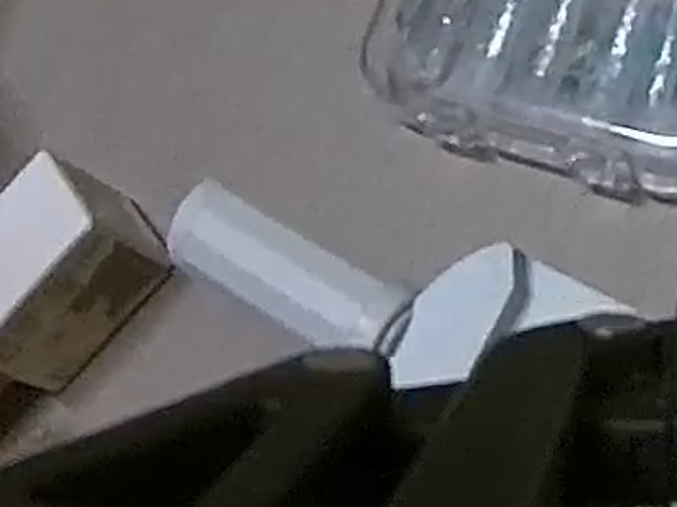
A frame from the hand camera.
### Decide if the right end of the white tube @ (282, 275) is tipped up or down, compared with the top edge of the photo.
Down

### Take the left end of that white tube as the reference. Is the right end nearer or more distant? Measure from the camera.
Nearer

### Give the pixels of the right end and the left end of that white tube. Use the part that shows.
(392, 333) and (174, 215)

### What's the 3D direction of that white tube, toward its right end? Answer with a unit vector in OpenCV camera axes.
x=0.80, y=0.40, z=-0.45

